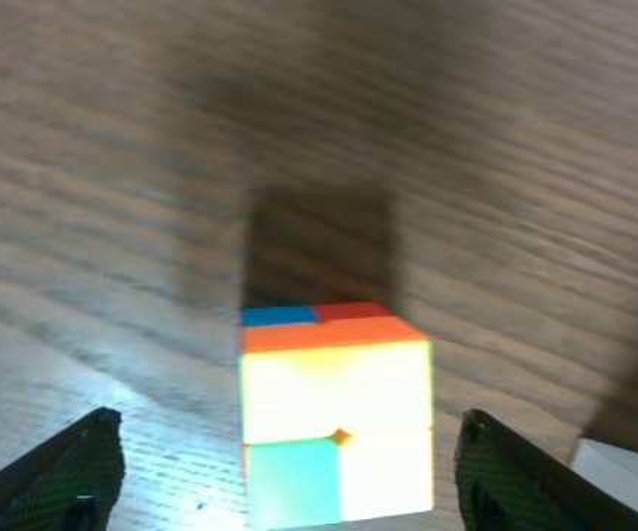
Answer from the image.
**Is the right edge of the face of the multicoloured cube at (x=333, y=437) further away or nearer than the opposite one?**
Further away

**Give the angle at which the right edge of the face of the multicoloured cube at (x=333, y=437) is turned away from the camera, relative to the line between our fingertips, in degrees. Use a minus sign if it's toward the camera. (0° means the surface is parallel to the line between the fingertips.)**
5

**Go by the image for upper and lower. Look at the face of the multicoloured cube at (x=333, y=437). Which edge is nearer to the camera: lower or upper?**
The upper edge

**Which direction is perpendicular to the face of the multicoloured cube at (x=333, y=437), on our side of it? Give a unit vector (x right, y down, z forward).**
(0.17, 0.11, -0.98)

